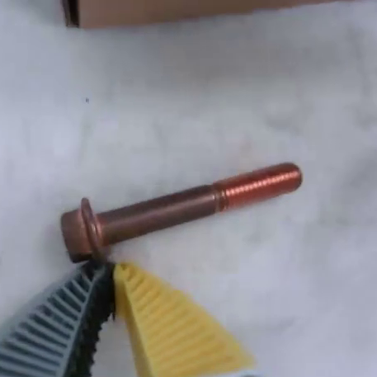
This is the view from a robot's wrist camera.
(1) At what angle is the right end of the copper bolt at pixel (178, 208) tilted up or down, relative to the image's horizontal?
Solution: up by 15°
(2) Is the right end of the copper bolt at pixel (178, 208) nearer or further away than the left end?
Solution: further away
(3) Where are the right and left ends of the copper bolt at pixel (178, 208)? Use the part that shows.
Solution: (302, 173) and (63, 239)
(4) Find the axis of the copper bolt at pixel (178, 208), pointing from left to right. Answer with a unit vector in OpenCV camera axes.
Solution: x=0.92, y=-0.25, z=0.29
